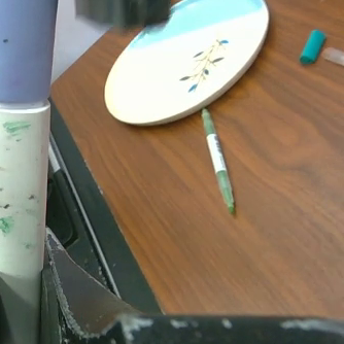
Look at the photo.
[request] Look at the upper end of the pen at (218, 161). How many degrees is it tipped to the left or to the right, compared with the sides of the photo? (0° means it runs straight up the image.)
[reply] 15° left.
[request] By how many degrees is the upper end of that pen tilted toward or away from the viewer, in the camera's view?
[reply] 41° away.
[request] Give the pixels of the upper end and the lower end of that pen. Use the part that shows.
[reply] (204, 109) and (232, 213)
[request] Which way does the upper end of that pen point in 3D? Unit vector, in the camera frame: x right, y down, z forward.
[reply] (-0.13, -0.76, 0.64)
